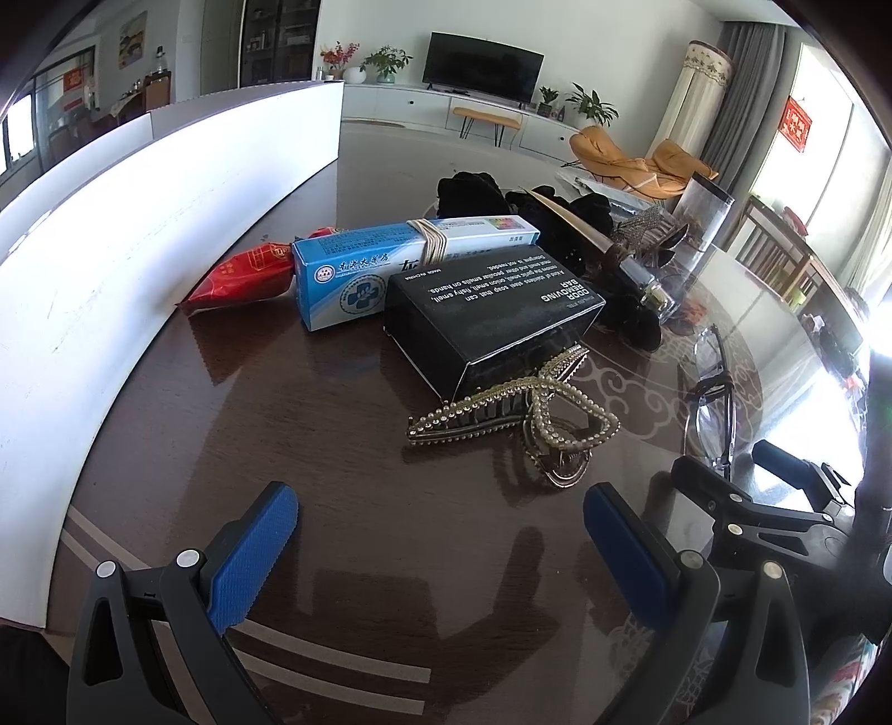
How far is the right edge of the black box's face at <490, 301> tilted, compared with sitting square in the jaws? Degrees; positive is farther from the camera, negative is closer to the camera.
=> 10
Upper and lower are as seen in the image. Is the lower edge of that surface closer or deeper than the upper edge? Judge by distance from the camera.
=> closer
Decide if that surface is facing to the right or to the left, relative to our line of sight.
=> right
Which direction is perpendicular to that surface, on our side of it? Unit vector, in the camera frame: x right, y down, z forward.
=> x=0.21, y=-0.63, z=-0.75
